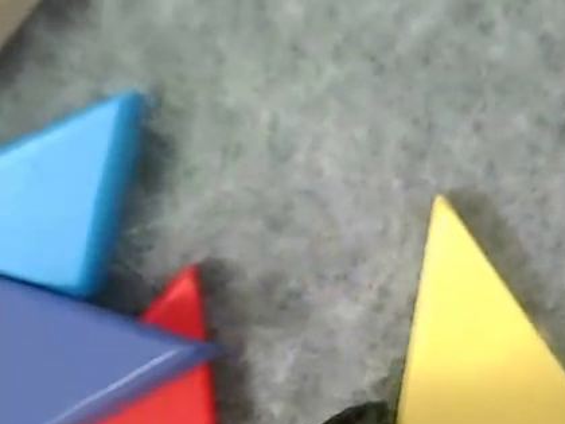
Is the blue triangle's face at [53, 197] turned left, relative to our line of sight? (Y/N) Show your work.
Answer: Normal (right, down, forward): x=-0.18, y=0.23, z=-0.96
Result: Y
